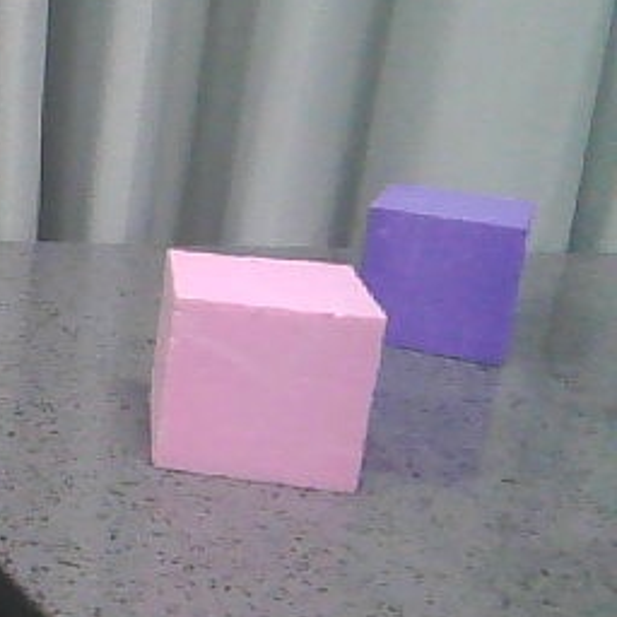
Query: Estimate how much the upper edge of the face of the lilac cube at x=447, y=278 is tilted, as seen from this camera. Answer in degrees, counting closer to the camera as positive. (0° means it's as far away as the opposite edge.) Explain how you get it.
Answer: Normal (right, down, forward): x=-0.22, y=0.25, z=-0.94
Result: 14
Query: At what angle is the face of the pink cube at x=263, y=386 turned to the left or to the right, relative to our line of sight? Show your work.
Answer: Normal (right, down, forward): x=0.11, y=0.30, z=-0.95
Result: right by 5 degrees
